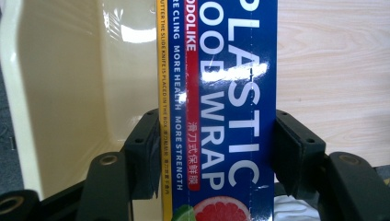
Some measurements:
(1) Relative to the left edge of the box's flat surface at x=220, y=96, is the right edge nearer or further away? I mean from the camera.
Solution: Further away.
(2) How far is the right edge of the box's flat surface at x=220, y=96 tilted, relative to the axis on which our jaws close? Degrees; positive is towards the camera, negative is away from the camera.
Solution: -5
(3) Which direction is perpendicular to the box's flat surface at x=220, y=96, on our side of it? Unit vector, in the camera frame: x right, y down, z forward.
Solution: (0.08, 0.08, -0.99)
